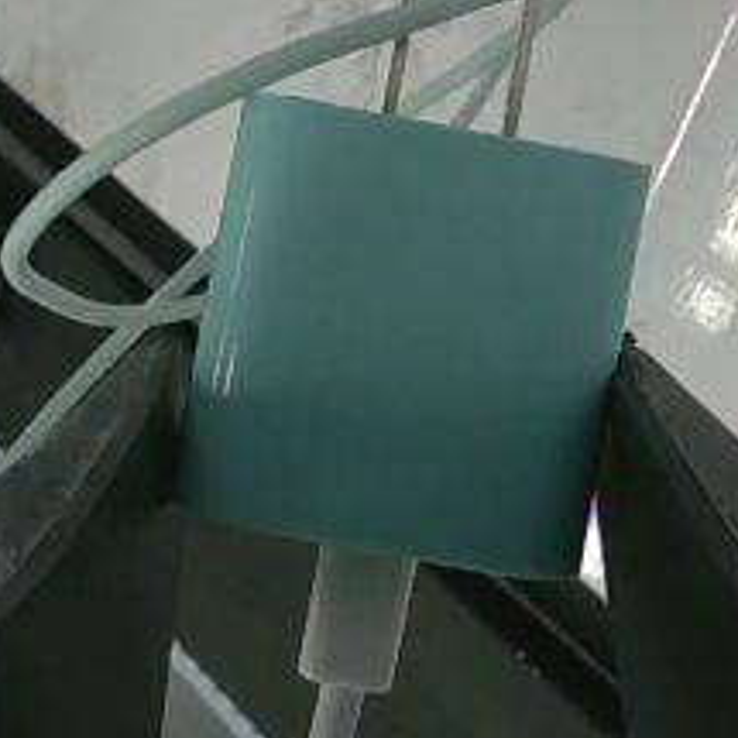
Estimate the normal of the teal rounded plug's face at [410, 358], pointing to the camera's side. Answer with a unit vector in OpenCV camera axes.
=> x=0.00, y=0.10, z=-0.99
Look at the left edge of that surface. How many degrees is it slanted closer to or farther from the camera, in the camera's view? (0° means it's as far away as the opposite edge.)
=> Closer to the camera by 2 degrees
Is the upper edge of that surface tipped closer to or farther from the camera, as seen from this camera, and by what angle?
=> Closer to the camera by 5 degrees
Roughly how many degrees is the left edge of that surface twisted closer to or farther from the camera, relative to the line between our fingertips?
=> Closer to the camera by 2 degrees
